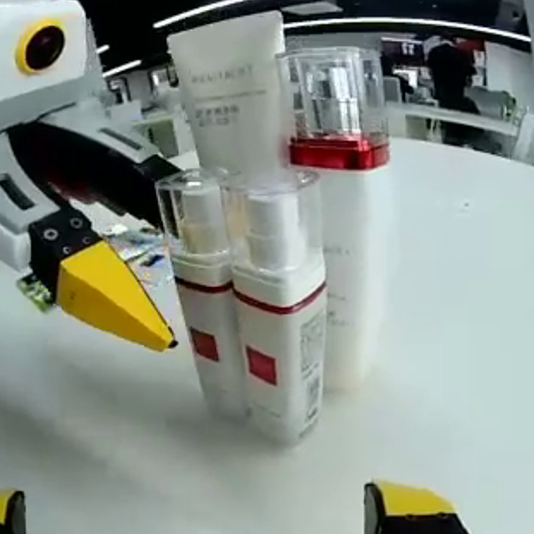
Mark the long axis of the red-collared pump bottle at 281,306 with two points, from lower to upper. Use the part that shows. 285,443 and 268,169
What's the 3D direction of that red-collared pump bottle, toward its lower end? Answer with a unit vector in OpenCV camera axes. (0.08, 0.92, 0.38)
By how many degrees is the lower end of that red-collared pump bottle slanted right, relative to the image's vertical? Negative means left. 4
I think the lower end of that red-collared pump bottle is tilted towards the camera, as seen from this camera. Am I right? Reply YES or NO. NO
